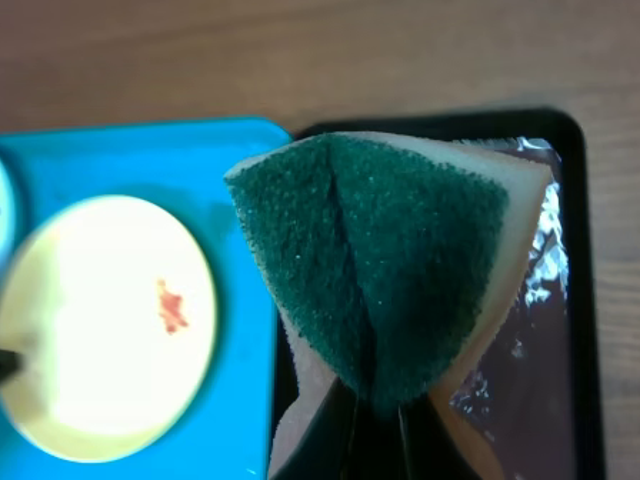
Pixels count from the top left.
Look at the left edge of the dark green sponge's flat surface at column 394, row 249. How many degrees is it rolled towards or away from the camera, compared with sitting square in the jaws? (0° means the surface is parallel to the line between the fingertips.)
away by 7 degrees

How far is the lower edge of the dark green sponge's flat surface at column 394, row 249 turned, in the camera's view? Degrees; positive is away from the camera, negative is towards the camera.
-4

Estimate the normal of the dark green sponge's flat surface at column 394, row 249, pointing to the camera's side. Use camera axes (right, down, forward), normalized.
(-0.24, -0.09, -0.97)

